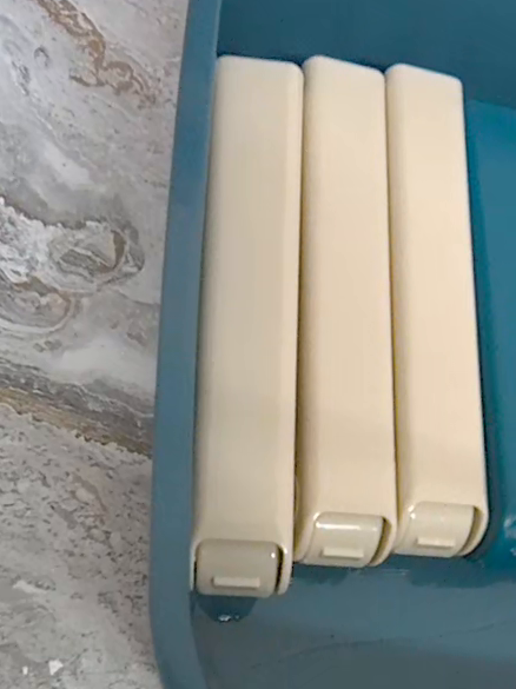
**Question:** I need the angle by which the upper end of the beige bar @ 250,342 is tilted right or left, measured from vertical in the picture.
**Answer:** Right by 2 degrees

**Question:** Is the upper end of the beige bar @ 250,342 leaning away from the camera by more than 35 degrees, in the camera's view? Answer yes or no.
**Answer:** No

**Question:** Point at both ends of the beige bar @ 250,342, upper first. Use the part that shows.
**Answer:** 257,58 and 243,595

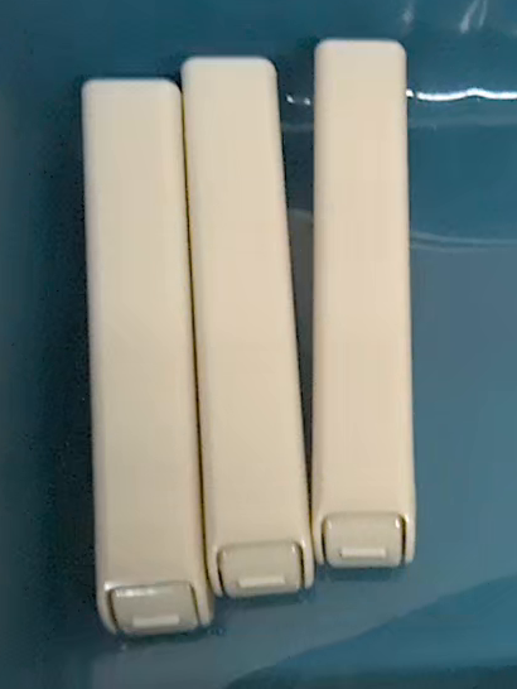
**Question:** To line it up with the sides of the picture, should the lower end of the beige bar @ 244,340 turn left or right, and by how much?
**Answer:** Turn it left by 3 degrees

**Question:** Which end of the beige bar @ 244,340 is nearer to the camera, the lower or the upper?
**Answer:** The lower end

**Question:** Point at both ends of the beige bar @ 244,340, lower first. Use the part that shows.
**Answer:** 259,595 and 227,57

